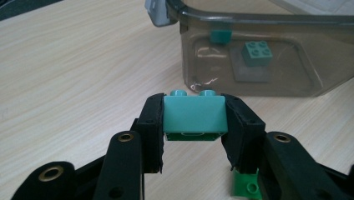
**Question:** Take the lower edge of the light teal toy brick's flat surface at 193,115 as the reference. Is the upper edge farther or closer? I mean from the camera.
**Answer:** farther

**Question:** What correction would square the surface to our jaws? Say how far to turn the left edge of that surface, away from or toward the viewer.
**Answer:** 0°

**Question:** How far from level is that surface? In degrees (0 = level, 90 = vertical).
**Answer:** 12°

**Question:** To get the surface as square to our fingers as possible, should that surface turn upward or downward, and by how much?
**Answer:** turn it down by 37°

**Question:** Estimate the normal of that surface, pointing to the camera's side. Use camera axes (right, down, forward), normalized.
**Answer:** x=-0.01, y=-0.34, z=-0.94

